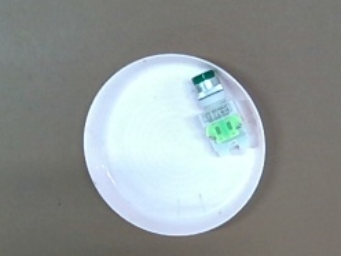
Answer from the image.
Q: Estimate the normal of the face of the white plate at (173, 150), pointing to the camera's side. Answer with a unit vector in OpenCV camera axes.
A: x=-0.20, y=0.11, z=-0.97
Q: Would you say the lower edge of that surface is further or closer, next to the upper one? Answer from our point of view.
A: Further
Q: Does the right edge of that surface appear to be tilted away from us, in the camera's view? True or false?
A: False
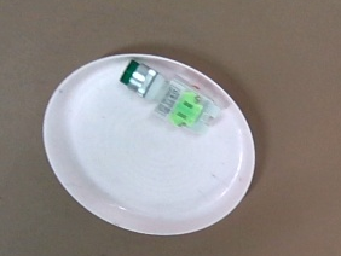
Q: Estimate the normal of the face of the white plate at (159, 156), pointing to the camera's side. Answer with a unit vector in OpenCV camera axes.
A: x=-0.13, y=0.32, z=-0.94
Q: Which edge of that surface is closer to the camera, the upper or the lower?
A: Upper
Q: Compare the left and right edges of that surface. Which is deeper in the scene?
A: Left
